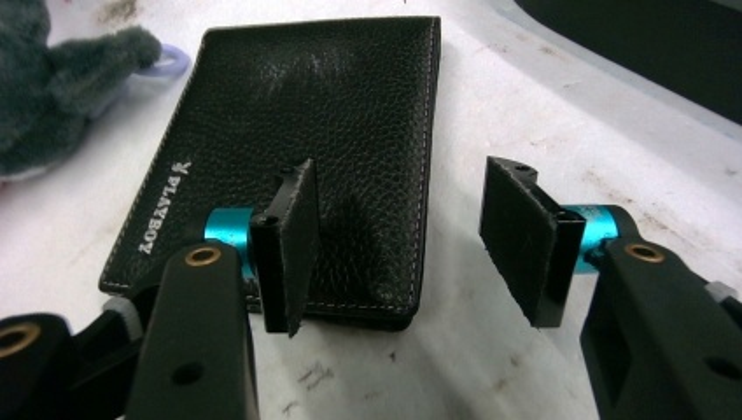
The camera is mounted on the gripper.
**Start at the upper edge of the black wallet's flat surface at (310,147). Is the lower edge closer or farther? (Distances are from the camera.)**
closer

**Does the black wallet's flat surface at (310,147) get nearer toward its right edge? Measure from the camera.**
yes

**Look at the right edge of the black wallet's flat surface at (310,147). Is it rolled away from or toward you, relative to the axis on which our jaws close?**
toward me

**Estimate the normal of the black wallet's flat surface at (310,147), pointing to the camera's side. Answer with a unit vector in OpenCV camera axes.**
(-0.17, -0.43, -0.89)

